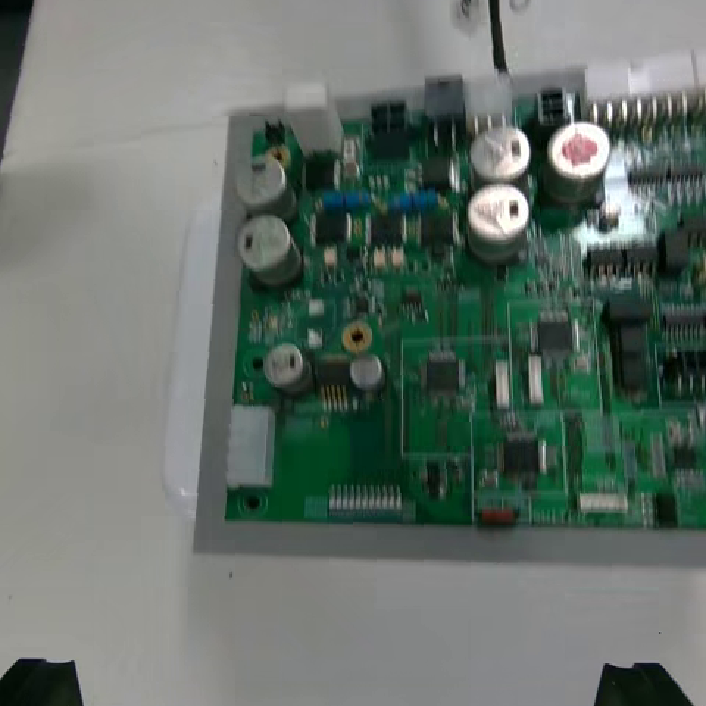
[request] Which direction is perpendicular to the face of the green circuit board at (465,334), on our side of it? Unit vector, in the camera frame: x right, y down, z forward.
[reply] [-0.19, -0.28, -0.94]
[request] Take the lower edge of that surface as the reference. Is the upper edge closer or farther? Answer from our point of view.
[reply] farther
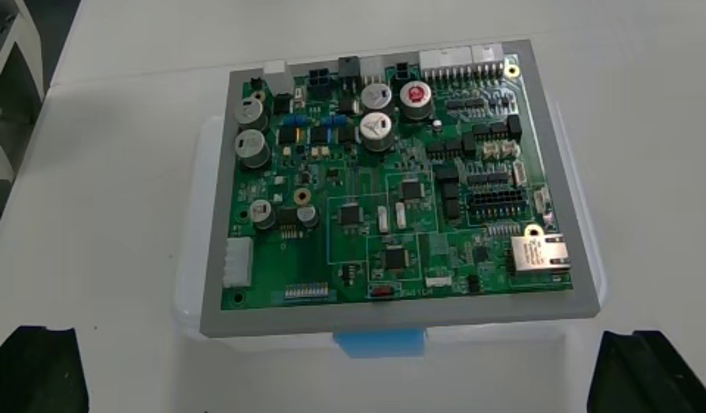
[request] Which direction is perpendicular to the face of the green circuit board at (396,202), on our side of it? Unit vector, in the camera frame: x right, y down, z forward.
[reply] [-0.15, -0.36, -0.92]
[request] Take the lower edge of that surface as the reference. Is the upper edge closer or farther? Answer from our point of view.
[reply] farther
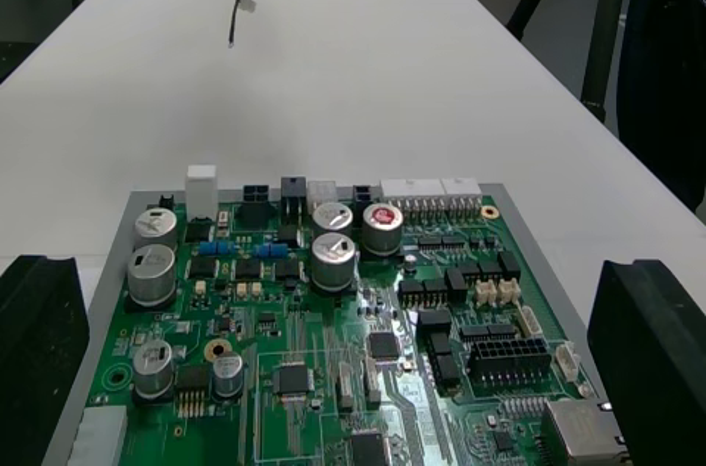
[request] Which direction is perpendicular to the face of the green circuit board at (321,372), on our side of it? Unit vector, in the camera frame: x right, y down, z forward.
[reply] [0.06, -0.75, -0.66]
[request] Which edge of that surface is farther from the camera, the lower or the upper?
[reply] upper
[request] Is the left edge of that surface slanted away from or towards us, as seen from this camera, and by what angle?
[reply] 2 degrees towards
